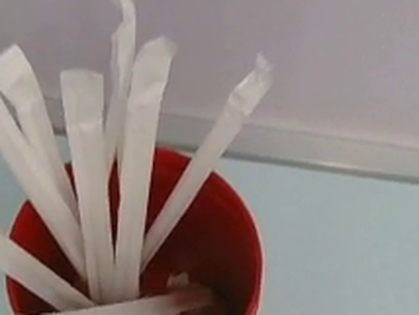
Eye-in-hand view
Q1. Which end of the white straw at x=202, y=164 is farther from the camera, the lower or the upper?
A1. Lower.

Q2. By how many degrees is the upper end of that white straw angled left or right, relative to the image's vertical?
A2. 32° right.

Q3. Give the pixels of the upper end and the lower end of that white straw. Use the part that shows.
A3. x=268, y=60 and x=140, y=263

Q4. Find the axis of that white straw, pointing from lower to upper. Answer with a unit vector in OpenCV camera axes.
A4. [0.42, -0.64, -0.64]

